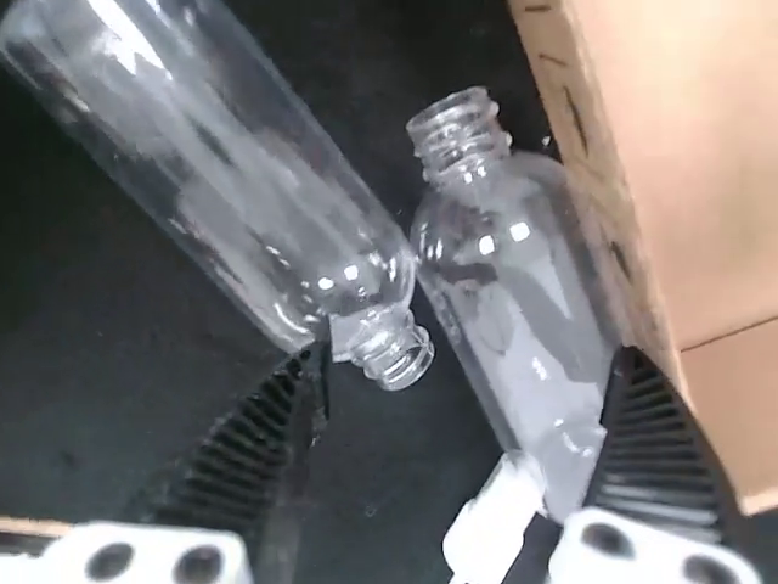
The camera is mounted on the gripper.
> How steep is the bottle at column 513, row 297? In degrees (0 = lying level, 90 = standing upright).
5°
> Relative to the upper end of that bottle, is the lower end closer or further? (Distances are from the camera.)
further
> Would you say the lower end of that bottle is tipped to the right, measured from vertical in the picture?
yes
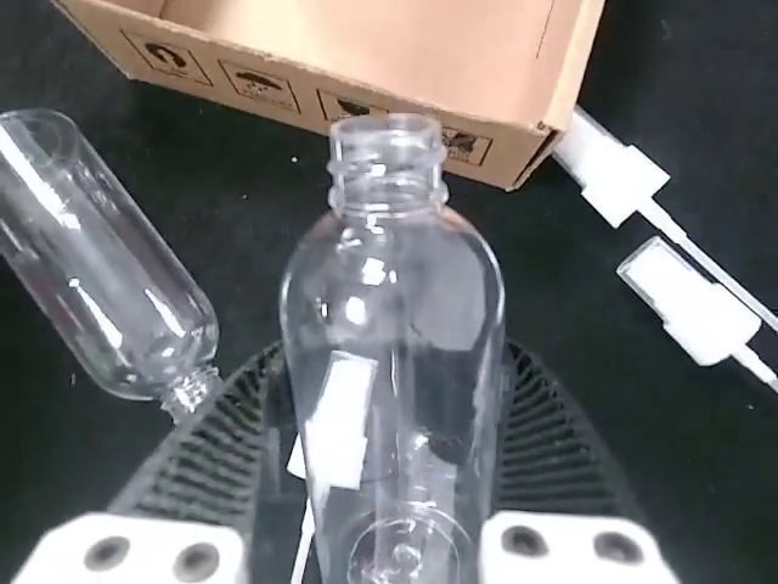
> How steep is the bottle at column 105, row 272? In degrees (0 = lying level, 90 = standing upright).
1°
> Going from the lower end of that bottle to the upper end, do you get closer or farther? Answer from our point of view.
farther
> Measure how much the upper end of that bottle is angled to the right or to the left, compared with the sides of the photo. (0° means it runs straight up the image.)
32° left
